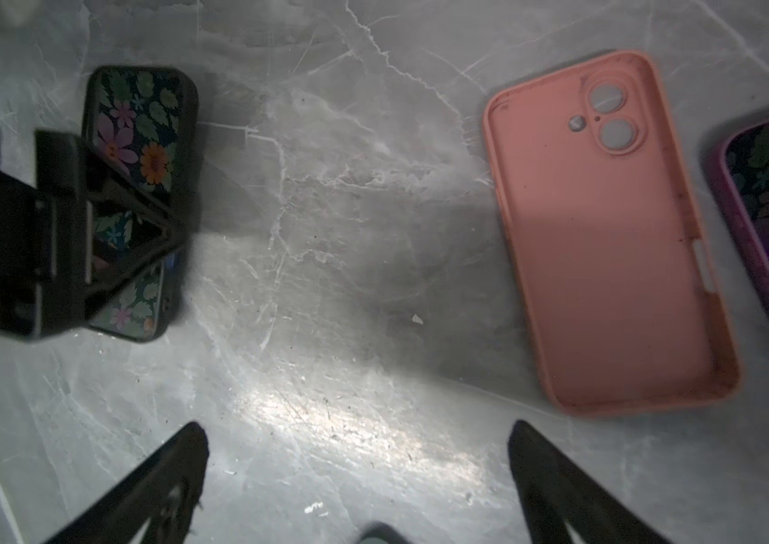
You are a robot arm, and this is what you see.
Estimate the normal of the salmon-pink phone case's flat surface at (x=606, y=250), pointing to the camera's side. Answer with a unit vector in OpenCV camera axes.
(-0.12, -0.04, -0.99)
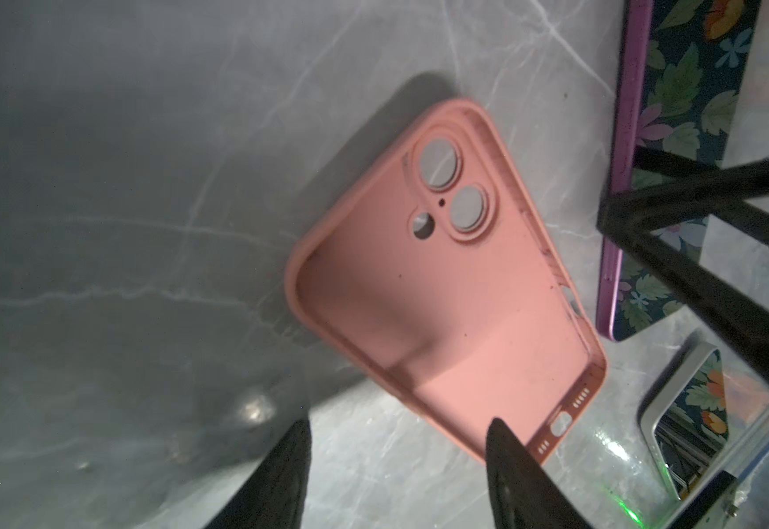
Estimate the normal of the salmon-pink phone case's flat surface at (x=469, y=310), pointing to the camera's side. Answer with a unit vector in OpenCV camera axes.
(0.33, 0.27, -0.90)
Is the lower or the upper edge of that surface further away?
lower
